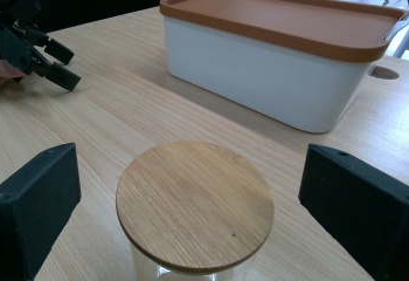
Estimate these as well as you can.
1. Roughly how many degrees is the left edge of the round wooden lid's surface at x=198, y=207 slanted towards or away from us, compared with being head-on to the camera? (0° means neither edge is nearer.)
5 degrees towards us
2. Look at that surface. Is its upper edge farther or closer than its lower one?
farther
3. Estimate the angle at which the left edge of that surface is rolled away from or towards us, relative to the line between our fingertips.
1 degree away from us
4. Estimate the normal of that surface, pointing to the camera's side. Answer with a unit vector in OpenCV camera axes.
(0.08, -0.76, -0.64)
